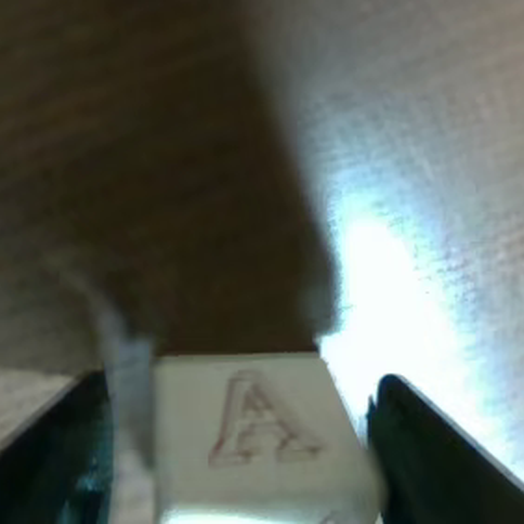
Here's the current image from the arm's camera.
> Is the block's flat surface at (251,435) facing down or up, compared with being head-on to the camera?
Up
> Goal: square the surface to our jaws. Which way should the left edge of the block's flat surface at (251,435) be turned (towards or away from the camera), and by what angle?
0°
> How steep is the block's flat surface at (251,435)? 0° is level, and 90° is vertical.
90°
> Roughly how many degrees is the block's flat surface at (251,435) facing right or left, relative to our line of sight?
Right by 2°
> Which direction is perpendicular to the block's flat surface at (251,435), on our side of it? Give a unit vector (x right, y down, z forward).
[0.03, -0.87, -0.49]
